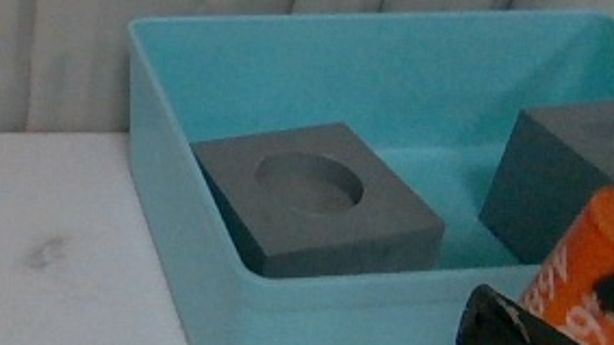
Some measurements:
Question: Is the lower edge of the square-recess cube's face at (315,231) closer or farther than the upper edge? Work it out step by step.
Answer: Normal (right, down, forward): (0.21, -0.80, -0.56)
Result: closer

